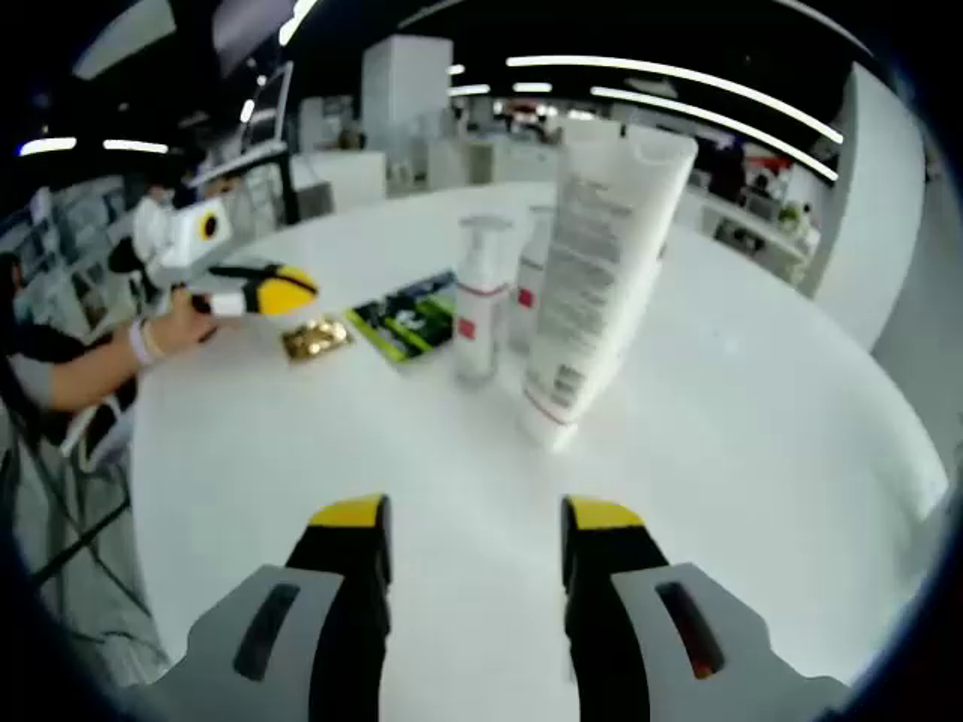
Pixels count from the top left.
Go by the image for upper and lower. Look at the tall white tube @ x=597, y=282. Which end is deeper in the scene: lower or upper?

lower

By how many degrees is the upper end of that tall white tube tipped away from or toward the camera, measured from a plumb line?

1° away

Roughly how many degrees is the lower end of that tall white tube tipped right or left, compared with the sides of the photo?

17° left

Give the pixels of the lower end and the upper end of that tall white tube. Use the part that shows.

x=538, y=443 and x=637, y=118

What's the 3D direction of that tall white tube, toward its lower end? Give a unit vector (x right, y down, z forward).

[-0.09, 0.73, 0.67]

